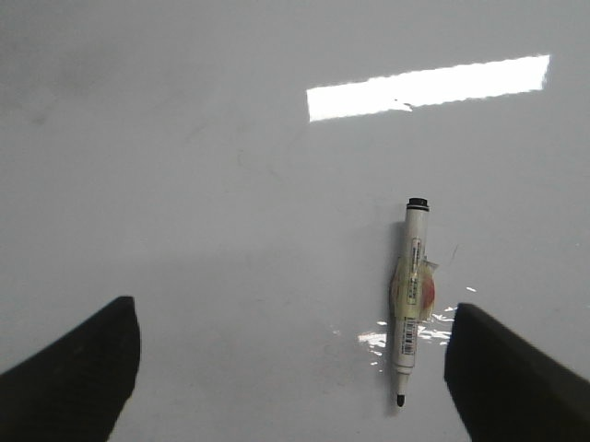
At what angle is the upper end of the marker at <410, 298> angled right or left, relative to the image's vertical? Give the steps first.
Ends: upper <420, 198>; lower <399, 406>
Result: 6° right.
